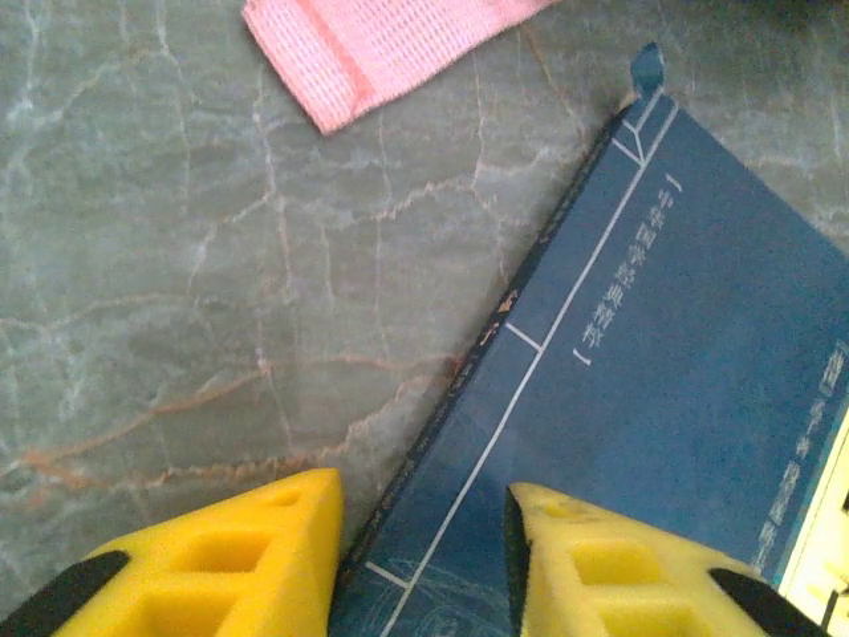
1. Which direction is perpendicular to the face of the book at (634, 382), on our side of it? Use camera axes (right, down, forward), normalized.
x=0.31, y=-0.10, z=-0.95
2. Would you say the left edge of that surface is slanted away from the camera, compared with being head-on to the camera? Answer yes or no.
no
